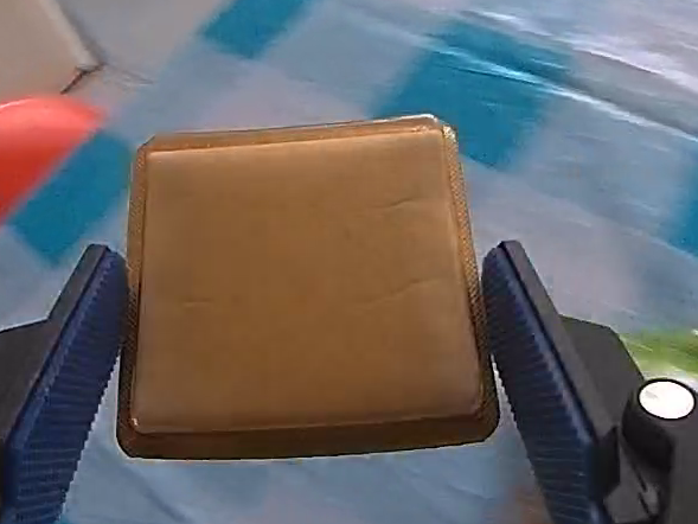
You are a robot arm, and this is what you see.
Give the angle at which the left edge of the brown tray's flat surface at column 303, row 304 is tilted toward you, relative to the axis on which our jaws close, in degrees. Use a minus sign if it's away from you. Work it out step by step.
Normal (right, down, forward): (0.02, -0.37, -0.93)
Line between the fingertips: (1.00, 0.00, 0.05)
Result: -2
